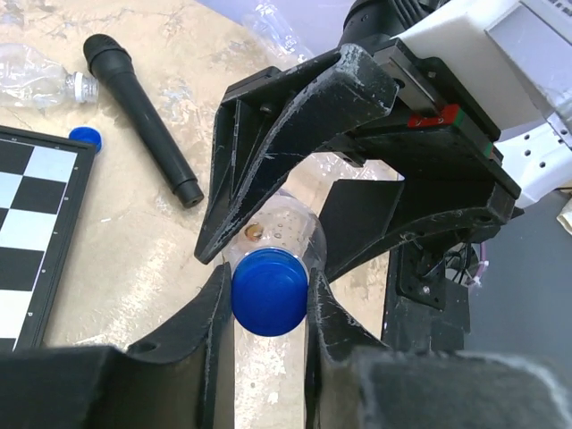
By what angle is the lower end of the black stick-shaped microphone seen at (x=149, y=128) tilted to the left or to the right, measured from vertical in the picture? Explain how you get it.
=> Ends: lower (x=196, y=204); upper (x=91, y=35)
Result: 32° right
